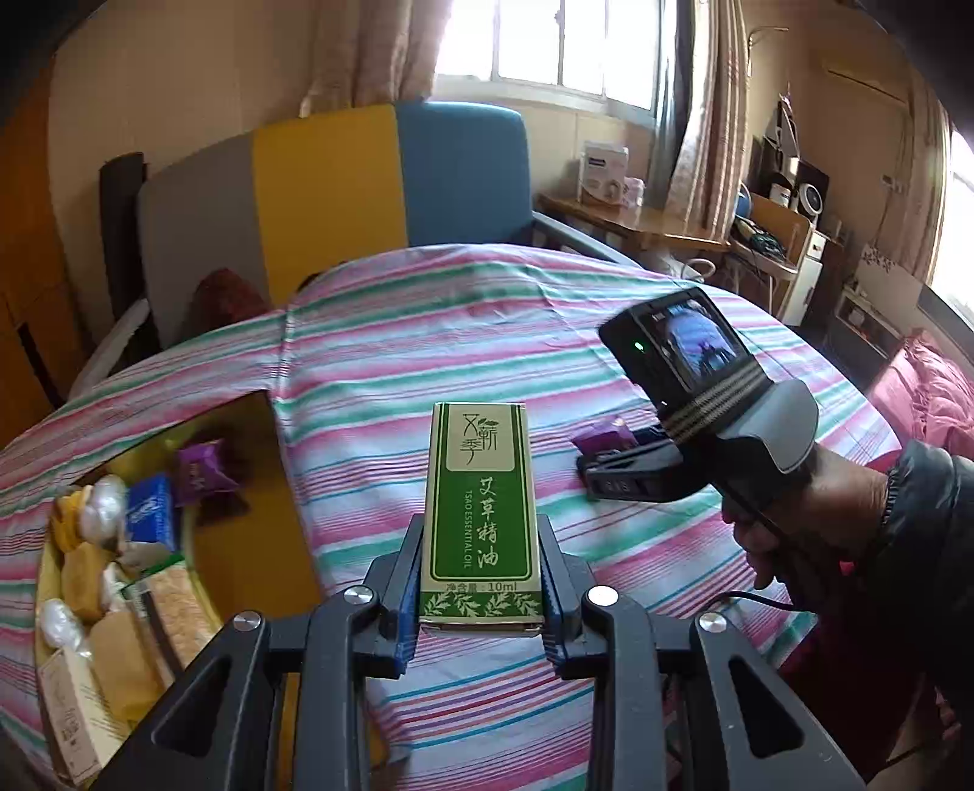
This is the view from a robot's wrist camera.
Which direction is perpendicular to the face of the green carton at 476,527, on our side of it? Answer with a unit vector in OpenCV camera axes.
(-0.02, -0.64, -0.77)
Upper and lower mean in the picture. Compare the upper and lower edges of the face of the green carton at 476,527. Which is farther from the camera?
upper
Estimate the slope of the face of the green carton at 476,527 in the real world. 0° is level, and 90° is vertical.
13 deg
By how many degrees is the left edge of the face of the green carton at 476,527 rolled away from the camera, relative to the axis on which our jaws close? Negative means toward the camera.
3
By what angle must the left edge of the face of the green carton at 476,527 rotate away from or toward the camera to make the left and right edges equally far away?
turn it 3 deg toward the camera
